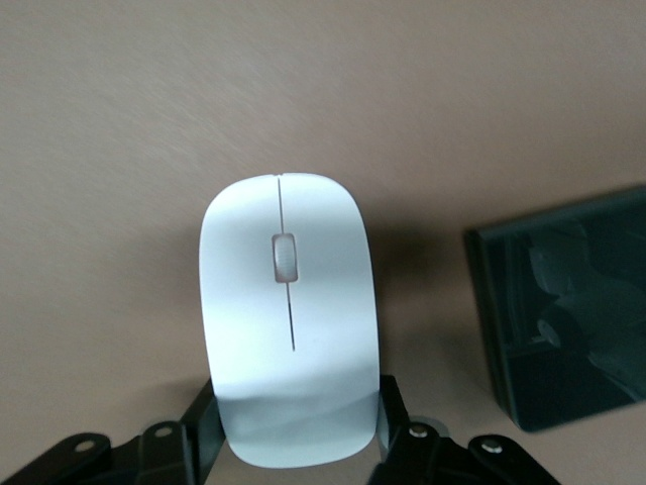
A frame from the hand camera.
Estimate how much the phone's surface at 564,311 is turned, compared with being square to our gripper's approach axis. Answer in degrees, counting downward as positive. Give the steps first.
Normal (right, down, forward): (0.06, 0.15, -0.99)
Fingers: (0.01, -0.08, 1.00)
Result: 5
